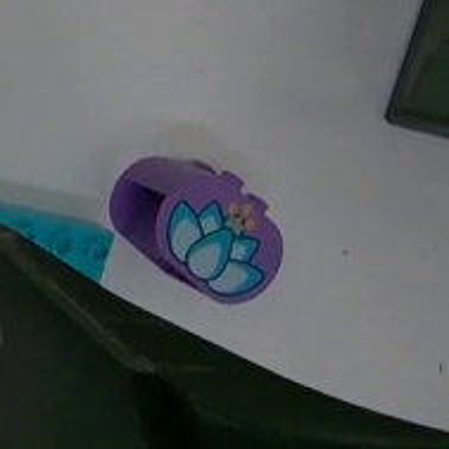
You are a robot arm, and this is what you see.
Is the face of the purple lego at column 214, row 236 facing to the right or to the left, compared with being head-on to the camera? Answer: to the right
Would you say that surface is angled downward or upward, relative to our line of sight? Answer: downward
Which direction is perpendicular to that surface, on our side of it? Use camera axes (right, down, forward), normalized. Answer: x=0.61, y=0.26, z=-0.75
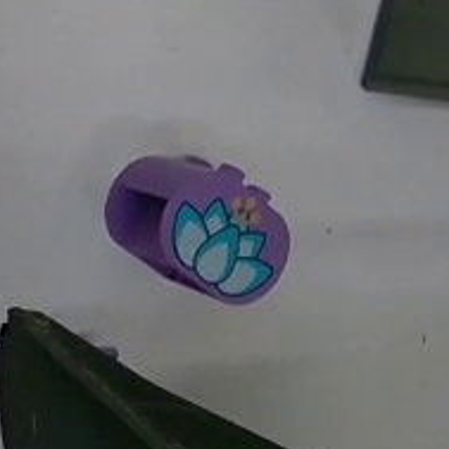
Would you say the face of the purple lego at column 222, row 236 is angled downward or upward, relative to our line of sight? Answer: downward
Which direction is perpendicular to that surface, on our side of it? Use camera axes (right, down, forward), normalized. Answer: x=0.68, y=0.22, z=-0.70
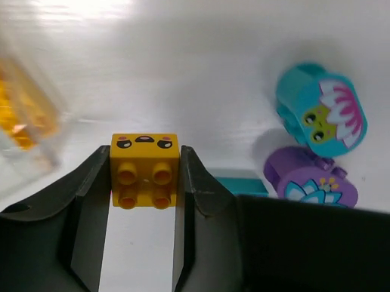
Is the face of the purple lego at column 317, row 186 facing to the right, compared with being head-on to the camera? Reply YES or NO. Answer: YES
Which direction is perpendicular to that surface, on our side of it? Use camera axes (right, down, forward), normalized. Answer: x=0.11, y=0.45, z=-0.89
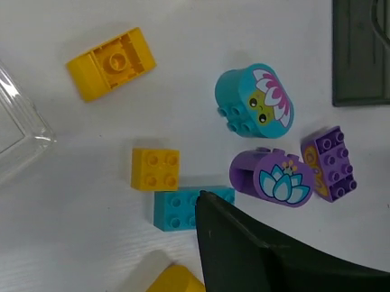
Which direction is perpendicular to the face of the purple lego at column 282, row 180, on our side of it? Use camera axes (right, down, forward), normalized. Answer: x=0.50, y=0.04, z=-0.86
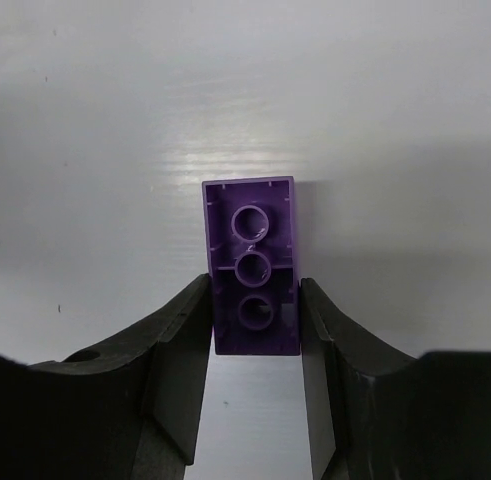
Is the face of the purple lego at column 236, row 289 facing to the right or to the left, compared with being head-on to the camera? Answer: to the left
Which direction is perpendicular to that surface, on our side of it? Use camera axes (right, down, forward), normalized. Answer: x=-0.18, y=0.04, z=-0.98
